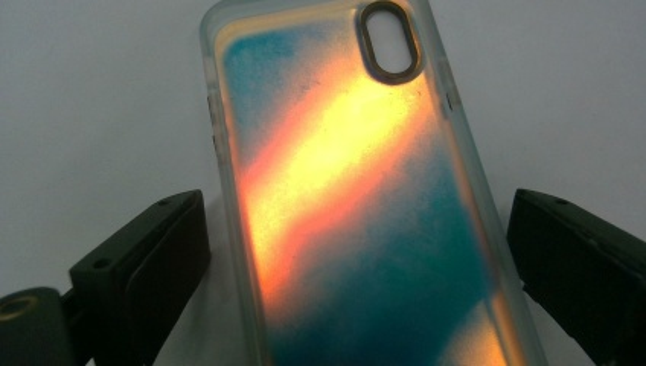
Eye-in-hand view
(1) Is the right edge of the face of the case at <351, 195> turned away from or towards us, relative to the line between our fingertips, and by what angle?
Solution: 0°
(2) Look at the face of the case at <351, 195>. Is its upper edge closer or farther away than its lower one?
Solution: Farther away
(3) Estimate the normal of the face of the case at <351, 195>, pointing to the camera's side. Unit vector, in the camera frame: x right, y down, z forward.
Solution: x=0.00, y=-0.22, z=-0.98
